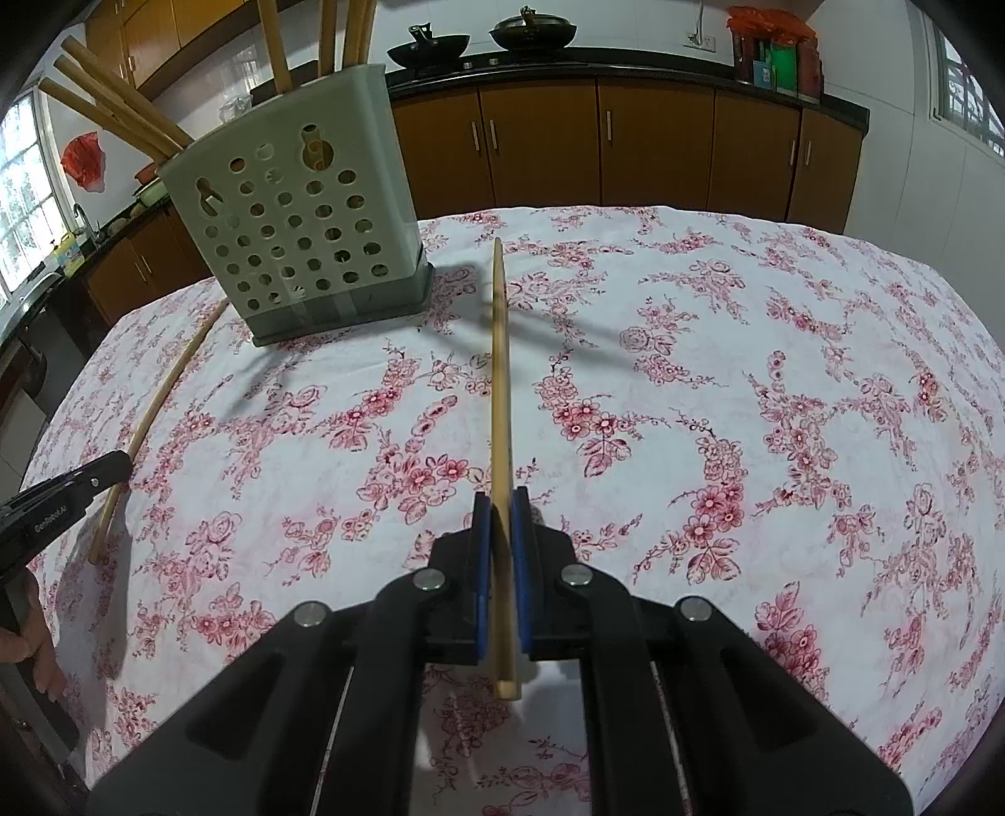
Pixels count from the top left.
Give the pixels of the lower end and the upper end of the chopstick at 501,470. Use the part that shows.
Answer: 504,699 and 498,238
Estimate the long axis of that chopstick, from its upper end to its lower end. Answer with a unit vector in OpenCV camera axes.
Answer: x=0.01, y=0.74, z=-0.67
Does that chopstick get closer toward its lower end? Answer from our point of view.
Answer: Yes
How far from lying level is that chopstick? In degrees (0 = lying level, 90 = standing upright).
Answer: 2 deg
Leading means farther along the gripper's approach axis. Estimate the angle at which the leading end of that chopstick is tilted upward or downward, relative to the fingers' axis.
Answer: 33 deg up
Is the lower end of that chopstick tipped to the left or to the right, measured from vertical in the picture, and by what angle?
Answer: 1 deg right
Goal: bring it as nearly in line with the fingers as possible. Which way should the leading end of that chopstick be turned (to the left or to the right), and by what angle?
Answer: Turn it 1 deg right
